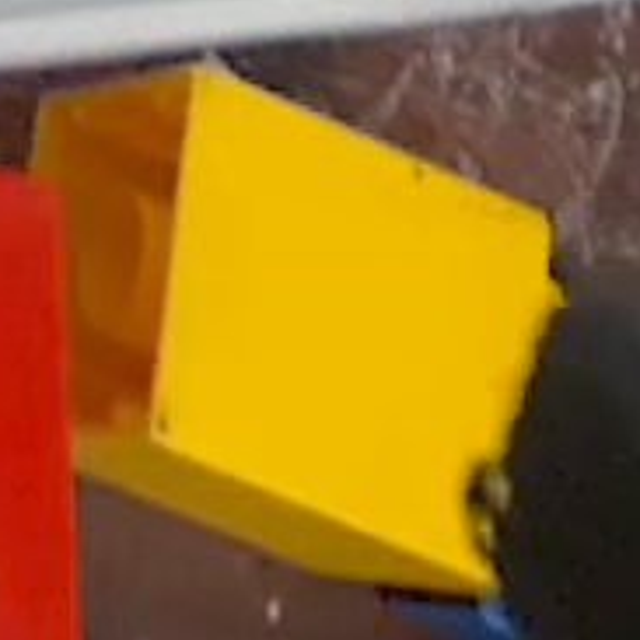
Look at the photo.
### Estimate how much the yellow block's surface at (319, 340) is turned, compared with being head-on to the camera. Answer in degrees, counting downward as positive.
-2

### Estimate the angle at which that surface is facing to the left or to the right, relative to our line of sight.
33 degrees right

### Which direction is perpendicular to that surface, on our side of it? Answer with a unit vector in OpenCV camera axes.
[0.54, -0.03, -0.84]

